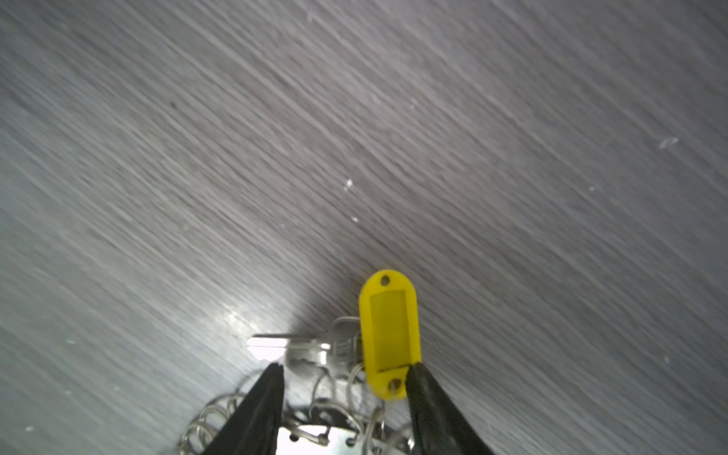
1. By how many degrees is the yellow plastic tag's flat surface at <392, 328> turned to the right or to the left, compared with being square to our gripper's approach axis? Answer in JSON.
{"direction": "none", "degrees": 0}
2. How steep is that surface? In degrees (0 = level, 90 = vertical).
3 degrees
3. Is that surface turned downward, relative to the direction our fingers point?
no
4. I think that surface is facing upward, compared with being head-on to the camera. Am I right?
no
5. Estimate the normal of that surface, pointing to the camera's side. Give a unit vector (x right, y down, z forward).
(0.07, 0.09, -0.99)
